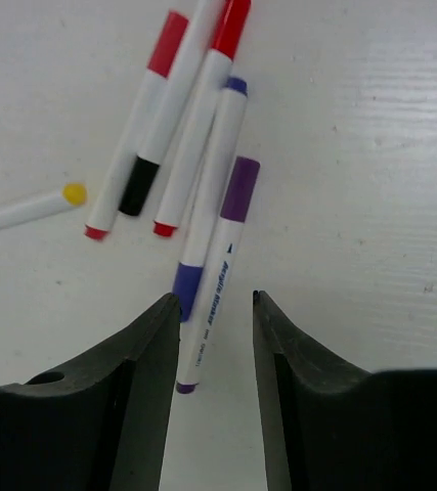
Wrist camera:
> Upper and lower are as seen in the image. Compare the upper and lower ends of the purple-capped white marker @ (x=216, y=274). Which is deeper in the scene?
lower
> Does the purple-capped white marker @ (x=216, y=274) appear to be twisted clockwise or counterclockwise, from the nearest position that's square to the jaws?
CW
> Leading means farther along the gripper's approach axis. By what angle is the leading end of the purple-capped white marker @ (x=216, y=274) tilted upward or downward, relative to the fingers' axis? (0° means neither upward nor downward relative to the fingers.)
up by 53 degrees
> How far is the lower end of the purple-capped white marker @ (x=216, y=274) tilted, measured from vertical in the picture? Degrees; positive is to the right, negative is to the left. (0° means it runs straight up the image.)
-16
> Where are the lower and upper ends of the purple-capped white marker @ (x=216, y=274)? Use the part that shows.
(x=182, y=393) and (x=249, y=159)
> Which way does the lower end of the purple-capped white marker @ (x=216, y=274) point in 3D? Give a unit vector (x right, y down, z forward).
(-0.27, 0.94, 0.22)
